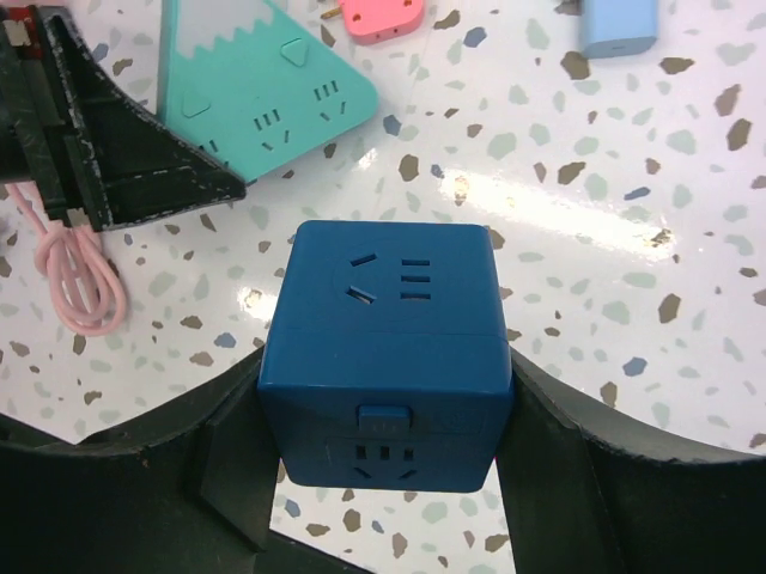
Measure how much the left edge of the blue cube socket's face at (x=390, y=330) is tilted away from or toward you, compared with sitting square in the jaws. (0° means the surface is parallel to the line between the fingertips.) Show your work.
Normal (right, down, forward): (-0.01, -0.65, -0.76)
Line between the fingertips: (1.00, 0.00, -0.02)
Result: 0 deg
